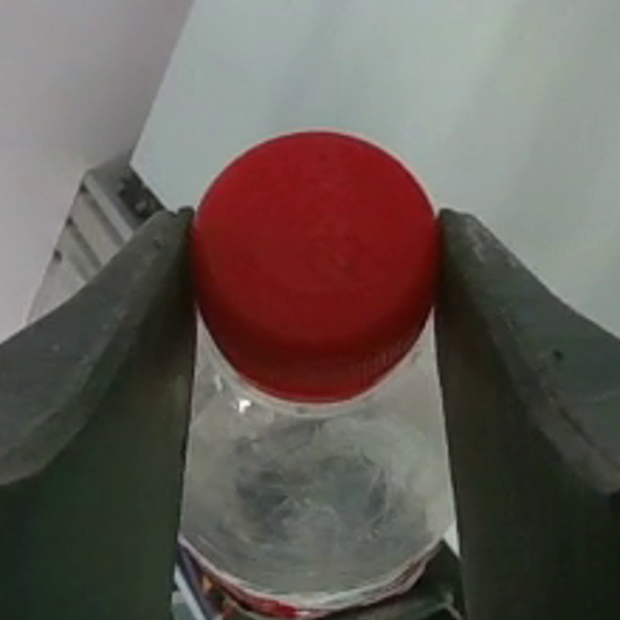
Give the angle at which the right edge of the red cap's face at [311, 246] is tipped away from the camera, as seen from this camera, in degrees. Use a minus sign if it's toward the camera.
-1
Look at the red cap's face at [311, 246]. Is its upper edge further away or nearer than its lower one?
further away
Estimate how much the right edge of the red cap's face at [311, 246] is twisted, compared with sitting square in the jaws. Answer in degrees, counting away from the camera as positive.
1
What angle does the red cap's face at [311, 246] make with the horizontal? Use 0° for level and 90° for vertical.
52°
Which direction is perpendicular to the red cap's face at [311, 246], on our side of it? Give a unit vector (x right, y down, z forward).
[-0.01, -0.27, -0.96]
